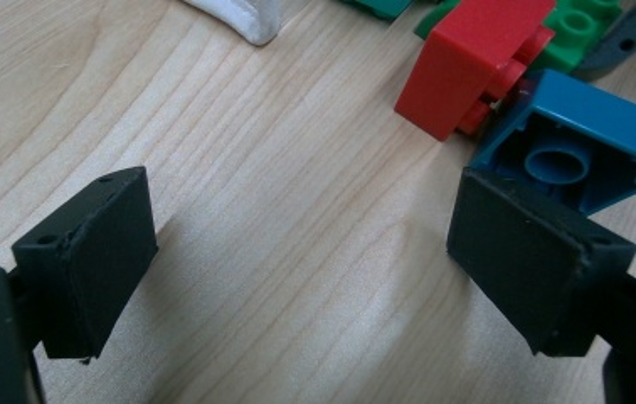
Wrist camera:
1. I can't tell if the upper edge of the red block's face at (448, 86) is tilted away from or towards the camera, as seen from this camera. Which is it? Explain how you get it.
Normal (right, down, forward): (-0.60, 0.70, -0.39)
Result: Towards.
